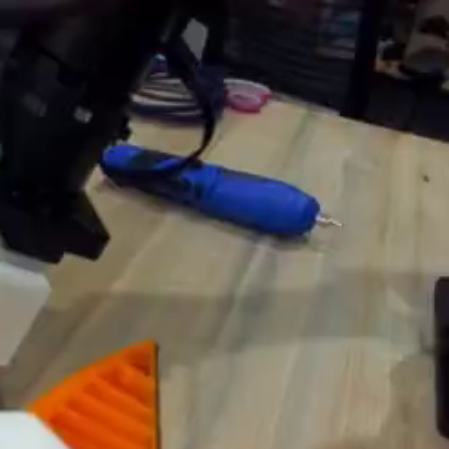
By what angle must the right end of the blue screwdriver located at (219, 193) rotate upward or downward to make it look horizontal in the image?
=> turn it 17 degrees upward
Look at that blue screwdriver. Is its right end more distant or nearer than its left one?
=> nearer
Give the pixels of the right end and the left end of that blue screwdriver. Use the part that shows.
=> (337, 228) and (102, 157)
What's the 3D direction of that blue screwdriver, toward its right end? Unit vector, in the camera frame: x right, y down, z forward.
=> [0.94, 0.30, -0.19]
